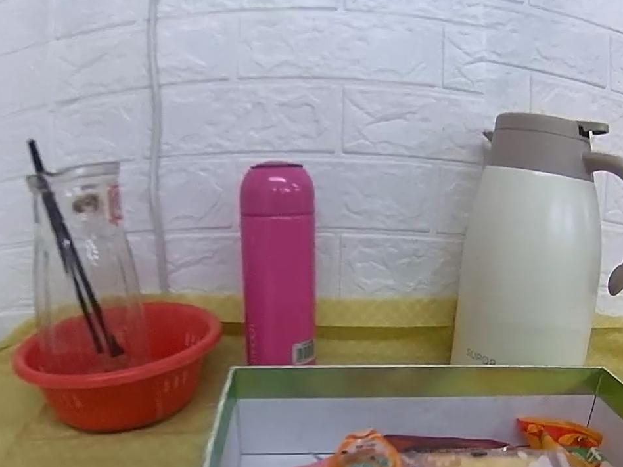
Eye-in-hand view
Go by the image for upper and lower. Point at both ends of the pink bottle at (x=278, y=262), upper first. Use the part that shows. (x=277, y=161) and (x=280, y=364)
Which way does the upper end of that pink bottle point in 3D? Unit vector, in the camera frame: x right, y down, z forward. (0.00, -0.99, -0.11)
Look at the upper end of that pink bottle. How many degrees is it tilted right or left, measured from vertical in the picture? Left by 1°.
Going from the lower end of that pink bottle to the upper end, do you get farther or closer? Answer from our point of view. Closer.
